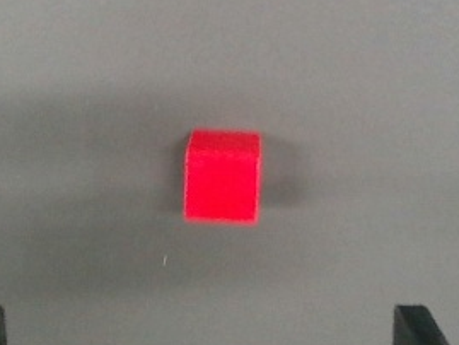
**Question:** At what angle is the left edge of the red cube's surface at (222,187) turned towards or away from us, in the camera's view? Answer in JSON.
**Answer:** {"direction": "away", "degrees": 3}

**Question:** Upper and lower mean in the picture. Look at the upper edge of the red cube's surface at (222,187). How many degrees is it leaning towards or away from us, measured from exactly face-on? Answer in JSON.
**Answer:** {"direction": "towards", "degrees": 18}

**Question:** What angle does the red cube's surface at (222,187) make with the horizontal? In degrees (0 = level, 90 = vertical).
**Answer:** 2 degrees

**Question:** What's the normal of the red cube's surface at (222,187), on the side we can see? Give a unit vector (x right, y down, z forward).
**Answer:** [-0.04, 0.30, -0.95]

